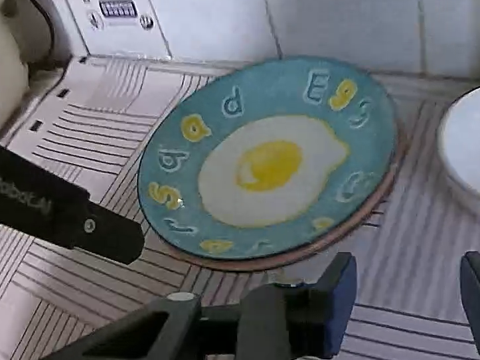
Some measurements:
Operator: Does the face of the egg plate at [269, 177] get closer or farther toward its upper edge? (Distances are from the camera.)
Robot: farther
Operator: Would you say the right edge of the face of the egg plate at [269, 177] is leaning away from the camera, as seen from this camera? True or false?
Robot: false
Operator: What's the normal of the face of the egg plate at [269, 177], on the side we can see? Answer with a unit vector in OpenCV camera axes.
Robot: x=-0.32, y=-0.65, z=-0.69
